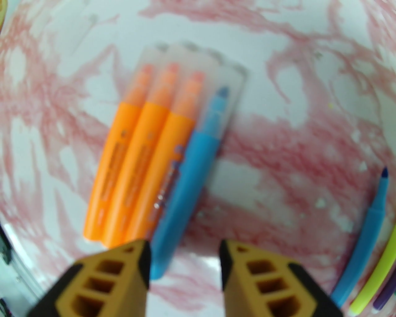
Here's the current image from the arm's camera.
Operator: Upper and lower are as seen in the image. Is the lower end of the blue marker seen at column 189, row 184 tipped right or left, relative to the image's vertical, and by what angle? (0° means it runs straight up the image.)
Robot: Left by 22°
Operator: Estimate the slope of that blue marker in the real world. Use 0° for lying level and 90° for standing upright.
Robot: 2°
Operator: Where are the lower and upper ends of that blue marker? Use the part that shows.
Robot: column 149, row 278 and column 226, row 87
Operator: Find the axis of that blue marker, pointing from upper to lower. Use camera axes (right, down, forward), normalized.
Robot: (-0.37, 0.93, 0.07)
